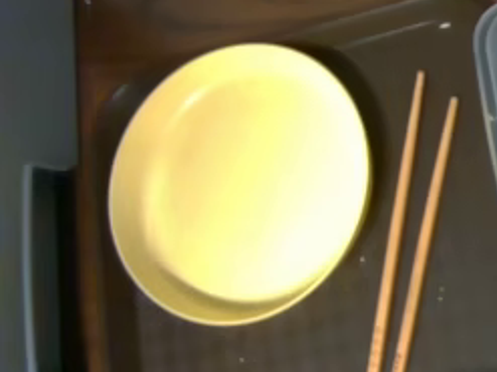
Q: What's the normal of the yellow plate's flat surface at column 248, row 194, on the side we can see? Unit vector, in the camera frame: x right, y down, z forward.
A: (-0.61, -0.18, -0.77)
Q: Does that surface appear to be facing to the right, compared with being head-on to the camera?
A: No.
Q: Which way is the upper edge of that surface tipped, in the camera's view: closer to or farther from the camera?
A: Farther from the camera.
